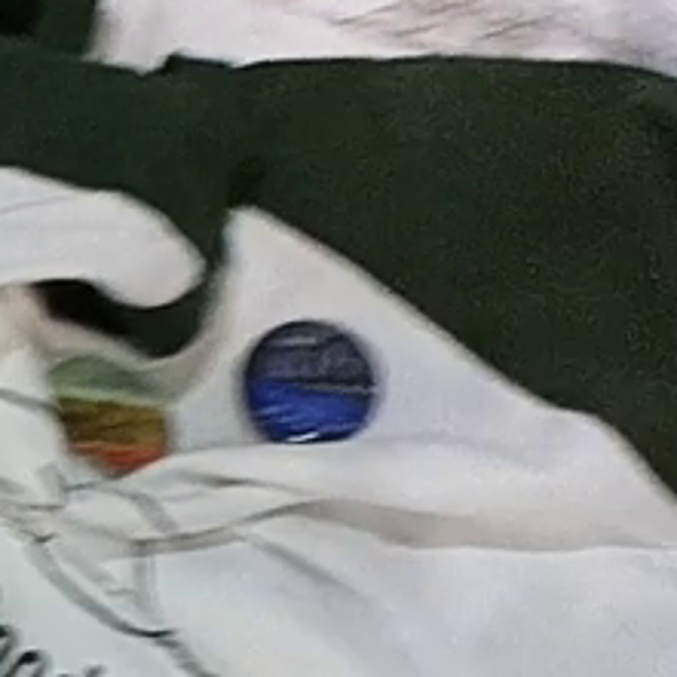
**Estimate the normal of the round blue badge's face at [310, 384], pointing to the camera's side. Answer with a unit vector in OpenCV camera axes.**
[-0.02, -0.57, -0.82]

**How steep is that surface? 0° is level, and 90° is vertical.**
10 degrees

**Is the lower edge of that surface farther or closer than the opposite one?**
closer

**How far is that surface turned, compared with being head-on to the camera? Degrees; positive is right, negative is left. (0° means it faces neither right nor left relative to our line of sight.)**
-2

